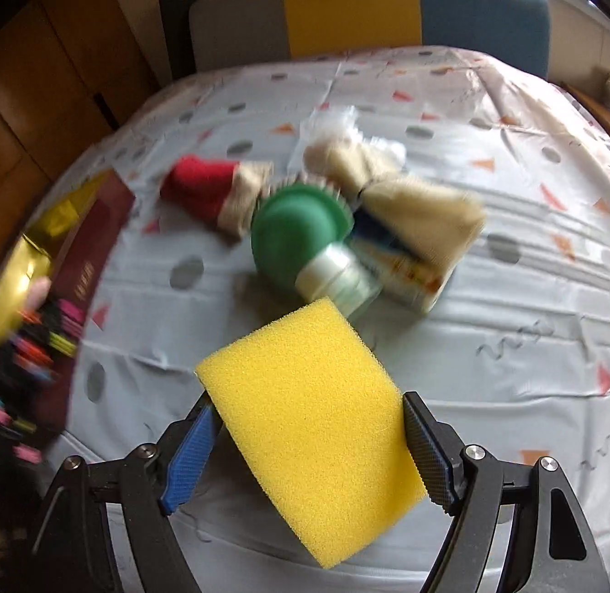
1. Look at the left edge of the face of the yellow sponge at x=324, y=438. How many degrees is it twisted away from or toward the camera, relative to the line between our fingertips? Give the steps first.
Normal (right, down, forward): x=0.10, y=-0.47, z=-0.88
Line between the fingertips: x=1.00, y=0.00, z=-0.02
Result: Toward by 7 degrees
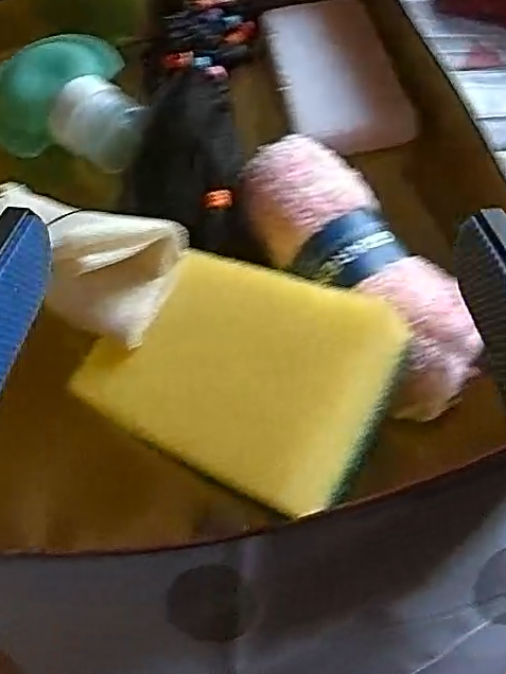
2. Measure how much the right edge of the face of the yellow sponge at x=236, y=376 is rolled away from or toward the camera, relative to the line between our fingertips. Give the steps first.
Normal (right, down, forward): x=-0.45, y=-0.38, z=-0.81
Line between the fingertips: x=1.00, y=0.00, z=0.02
Result: Toward by 27 degrees
